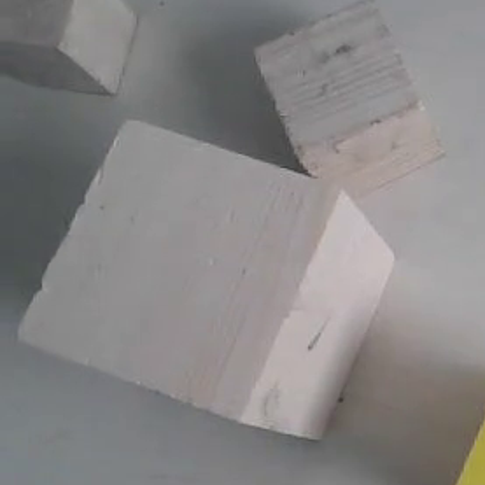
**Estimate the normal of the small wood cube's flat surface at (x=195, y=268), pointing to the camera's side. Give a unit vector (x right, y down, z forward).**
(-0.38, -0.28, -0.88)

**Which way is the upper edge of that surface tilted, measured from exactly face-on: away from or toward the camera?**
away

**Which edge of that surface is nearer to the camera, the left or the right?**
right

